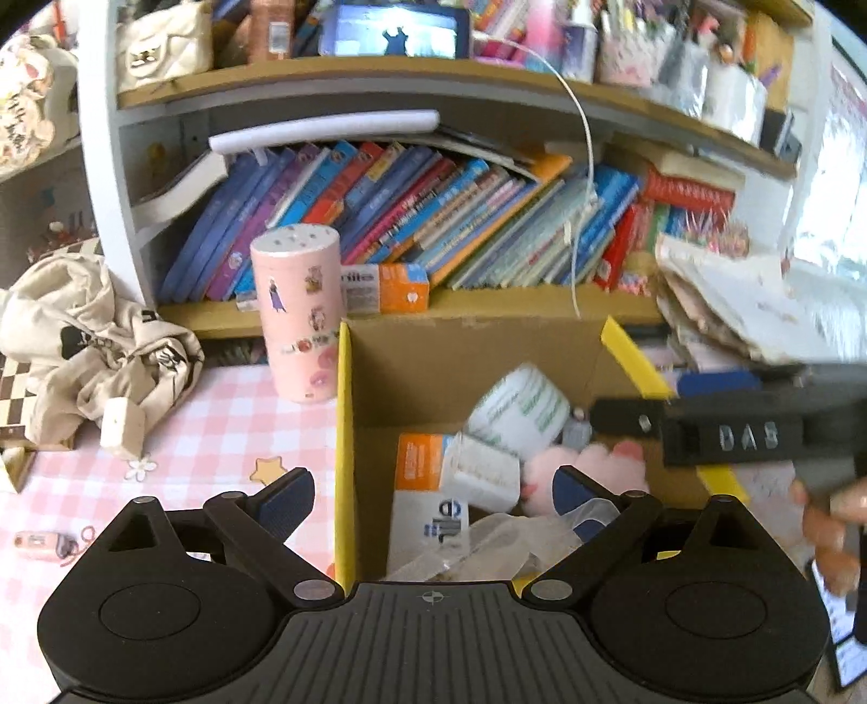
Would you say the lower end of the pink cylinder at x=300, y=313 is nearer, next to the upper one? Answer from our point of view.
no

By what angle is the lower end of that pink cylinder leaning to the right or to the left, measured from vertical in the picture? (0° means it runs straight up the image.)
to the right by 3°

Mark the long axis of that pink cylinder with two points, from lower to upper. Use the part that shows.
x=307, y=402 and x=298, y=224

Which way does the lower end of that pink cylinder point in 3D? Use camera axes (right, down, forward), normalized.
x=-0.11, y=0.85, z=0.52

